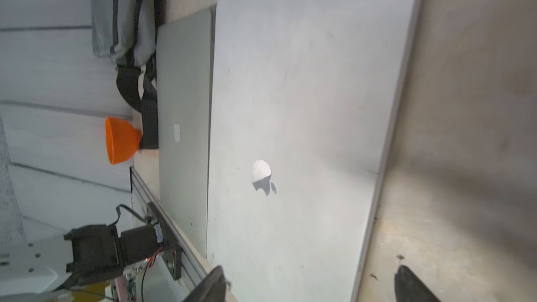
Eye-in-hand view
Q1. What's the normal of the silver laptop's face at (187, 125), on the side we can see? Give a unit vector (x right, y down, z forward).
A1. x=-0.78, y=0.14, z=-0.61

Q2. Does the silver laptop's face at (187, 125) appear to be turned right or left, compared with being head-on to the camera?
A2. Left

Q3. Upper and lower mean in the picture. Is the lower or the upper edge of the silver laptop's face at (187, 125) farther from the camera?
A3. The lower edge

